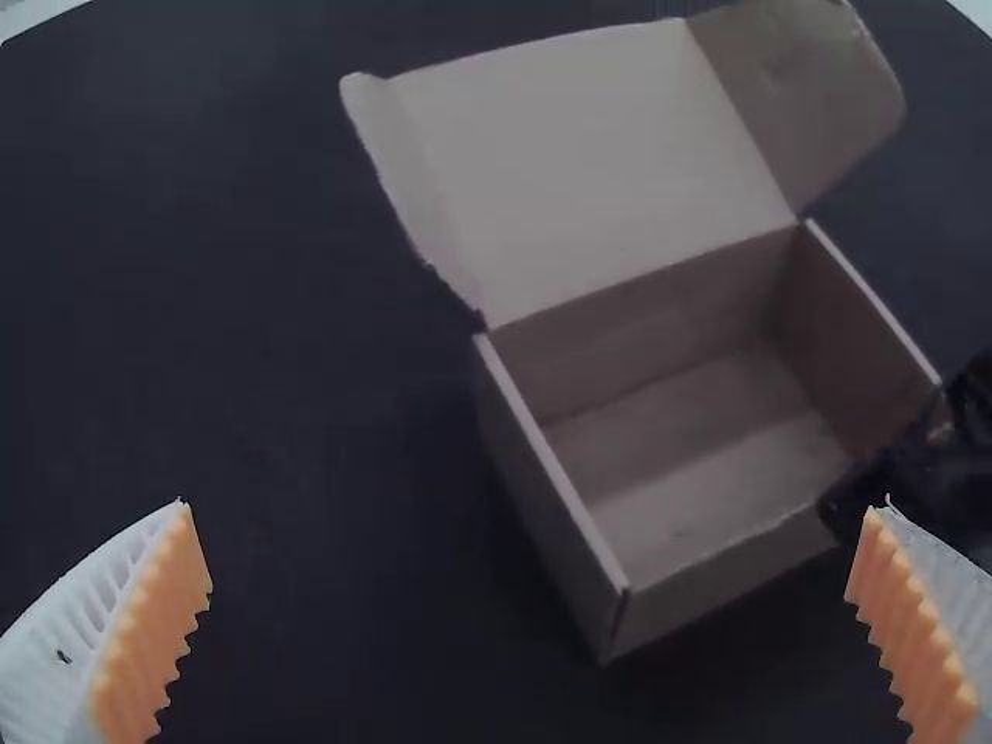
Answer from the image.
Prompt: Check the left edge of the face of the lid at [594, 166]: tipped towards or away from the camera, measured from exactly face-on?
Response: Towards the camera

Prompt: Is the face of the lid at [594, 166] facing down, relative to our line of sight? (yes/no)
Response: No

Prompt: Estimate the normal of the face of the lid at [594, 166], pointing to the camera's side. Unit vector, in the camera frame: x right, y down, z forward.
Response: (0.14, -0.23, -0.96)

